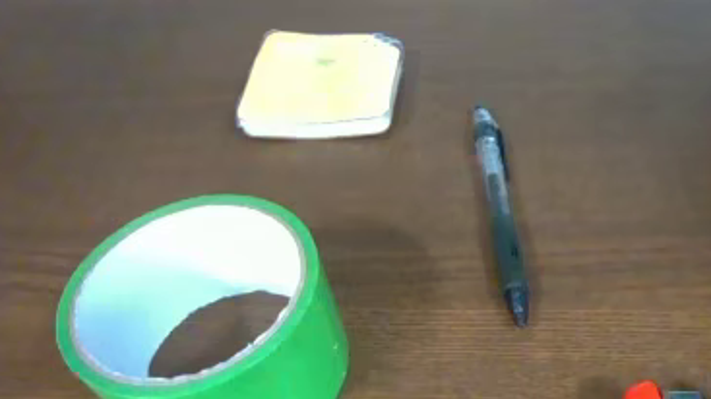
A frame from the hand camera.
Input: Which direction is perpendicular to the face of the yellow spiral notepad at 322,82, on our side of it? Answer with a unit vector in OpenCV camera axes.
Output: (-0.19, -0.72, -0.67)
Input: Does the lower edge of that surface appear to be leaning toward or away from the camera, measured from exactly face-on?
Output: Toward the camera.
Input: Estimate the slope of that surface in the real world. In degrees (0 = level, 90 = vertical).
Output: 2 degrees.
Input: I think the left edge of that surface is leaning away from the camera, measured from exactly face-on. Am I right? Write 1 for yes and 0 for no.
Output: 1
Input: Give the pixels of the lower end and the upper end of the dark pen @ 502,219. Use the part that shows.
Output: 520,326 and 482,105
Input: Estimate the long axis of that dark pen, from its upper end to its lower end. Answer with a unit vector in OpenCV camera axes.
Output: (-0.03, 0.66, -0.75)
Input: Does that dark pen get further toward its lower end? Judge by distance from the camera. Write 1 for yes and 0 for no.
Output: 0
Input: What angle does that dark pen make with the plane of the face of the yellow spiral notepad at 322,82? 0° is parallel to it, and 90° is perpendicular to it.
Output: 2 degrees.
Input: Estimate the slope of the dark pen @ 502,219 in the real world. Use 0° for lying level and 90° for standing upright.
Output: 0 degrees.
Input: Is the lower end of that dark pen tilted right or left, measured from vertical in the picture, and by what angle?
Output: 10 degrees right.
